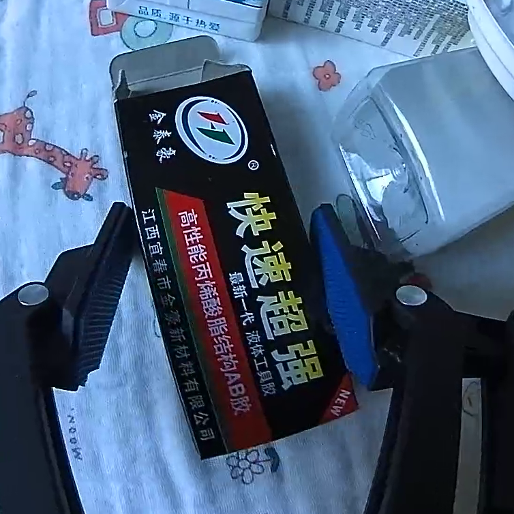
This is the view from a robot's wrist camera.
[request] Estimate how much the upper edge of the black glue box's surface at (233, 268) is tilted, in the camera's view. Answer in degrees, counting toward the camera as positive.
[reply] -8
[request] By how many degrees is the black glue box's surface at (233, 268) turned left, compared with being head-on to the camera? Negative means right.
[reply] -5
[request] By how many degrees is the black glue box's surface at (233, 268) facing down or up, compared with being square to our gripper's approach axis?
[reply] Up by 45 degrees
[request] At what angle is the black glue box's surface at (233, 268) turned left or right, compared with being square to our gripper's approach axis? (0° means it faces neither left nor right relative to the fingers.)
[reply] Right by 5 degrees
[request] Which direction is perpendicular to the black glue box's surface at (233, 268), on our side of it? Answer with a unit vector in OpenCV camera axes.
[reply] [0.15, -0.17, -0.98]
